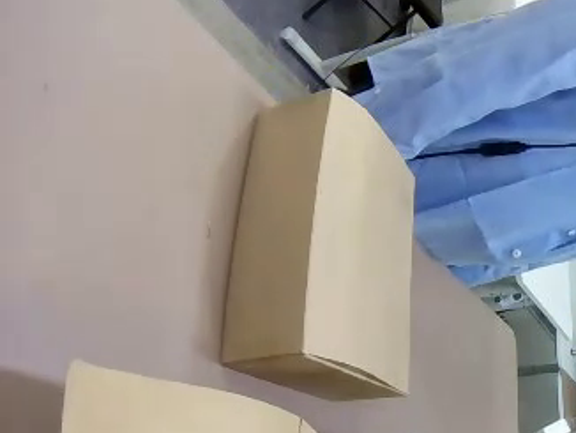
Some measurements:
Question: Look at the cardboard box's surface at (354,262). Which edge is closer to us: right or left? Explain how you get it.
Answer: Normal (right, down, forward): x=0.80, y=-0.16, z=-0.58
Result: left

